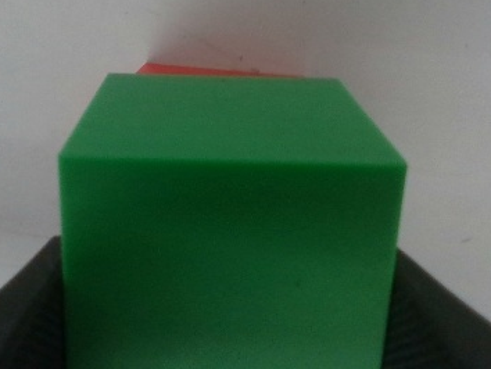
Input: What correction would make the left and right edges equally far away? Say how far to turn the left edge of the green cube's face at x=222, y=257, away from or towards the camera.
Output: turn it 2 degrees away from the camera
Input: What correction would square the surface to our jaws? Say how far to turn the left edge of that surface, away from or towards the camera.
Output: turn it 2 degrees towards the camera
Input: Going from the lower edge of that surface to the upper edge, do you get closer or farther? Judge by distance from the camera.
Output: closer
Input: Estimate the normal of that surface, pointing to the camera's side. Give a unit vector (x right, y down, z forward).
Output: [0.06, 0.31, -0.95]
